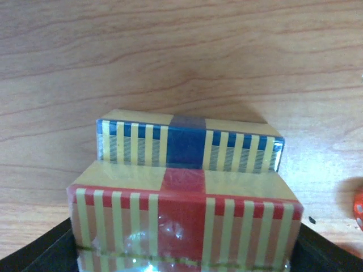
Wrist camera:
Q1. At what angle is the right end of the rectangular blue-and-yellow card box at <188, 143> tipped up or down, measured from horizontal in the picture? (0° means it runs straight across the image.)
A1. down by 5 degrees

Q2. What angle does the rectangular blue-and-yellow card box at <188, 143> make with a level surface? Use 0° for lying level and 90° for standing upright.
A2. 2 degrees

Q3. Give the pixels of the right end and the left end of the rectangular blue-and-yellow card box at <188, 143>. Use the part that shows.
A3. <283, 152> and <95, 134>

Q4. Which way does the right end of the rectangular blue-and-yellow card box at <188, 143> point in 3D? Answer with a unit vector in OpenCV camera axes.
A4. x=1.00, y=0.09, z=-0.02

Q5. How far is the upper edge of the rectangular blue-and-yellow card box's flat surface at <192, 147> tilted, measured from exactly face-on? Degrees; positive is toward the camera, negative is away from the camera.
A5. 17

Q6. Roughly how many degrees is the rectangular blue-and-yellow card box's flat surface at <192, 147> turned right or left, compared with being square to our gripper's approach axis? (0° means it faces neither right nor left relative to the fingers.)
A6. left by 2 degrees

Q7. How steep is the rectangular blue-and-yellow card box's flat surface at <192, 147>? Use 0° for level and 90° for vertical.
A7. 4 degrees

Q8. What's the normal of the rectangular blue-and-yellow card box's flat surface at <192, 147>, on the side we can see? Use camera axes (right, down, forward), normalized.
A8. x=-0.04, y=0.25, z=-0.97

